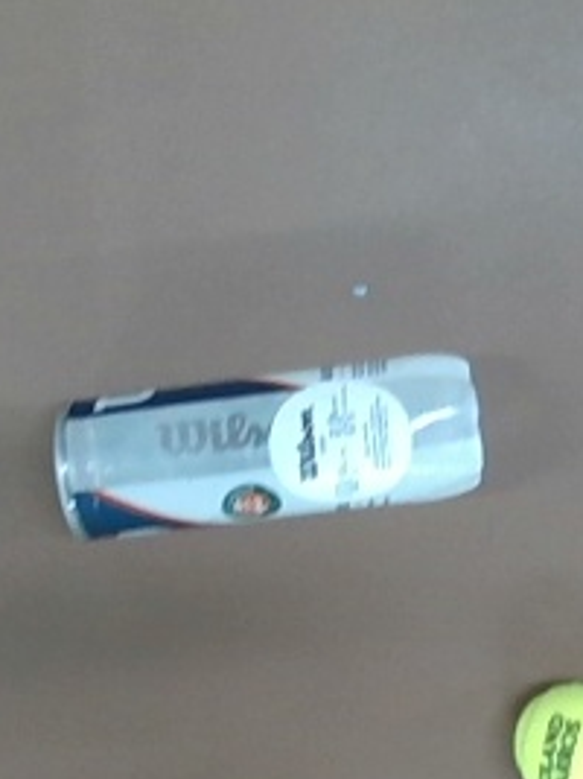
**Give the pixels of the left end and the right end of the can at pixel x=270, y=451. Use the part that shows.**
x=56, y=479 and x=480, y=423

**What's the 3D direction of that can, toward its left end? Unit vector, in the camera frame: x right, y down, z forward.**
(-0.99, 0.13, 0.06)

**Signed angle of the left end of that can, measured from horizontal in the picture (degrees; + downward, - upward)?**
8

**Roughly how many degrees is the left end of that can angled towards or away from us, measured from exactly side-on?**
away from us by 5 degrees

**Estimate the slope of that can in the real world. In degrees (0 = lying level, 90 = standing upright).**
1 degree

